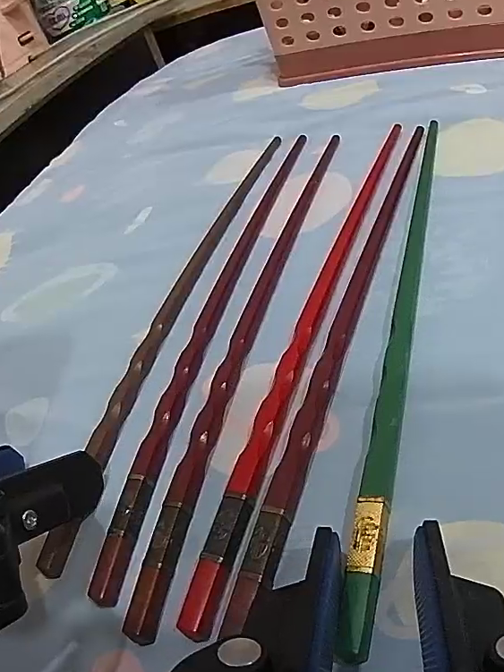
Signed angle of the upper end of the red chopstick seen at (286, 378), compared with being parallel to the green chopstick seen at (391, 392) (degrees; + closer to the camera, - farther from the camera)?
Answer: 3
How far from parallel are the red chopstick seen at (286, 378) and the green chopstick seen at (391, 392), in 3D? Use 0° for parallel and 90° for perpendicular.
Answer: 6°.
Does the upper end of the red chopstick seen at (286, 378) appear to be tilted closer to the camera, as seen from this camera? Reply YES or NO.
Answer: NO
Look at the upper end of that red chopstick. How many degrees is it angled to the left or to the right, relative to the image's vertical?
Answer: 22° to the right.
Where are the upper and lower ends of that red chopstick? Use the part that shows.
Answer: (398, 124) and (190, 638)
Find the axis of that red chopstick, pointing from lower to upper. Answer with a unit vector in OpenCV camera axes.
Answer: x=0.36, y=-0.74, z=0.57
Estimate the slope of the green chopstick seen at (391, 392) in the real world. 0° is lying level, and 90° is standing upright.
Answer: 1°.
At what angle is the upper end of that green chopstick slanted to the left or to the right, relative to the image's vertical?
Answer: 9° to the right.
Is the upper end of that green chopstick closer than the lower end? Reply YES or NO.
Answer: NO
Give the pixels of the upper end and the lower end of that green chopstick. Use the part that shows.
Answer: (433, 121) and (347, 663)
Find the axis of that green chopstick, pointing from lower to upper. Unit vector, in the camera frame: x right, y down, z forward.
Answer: x=0.28, y=-0.73, z=0.62
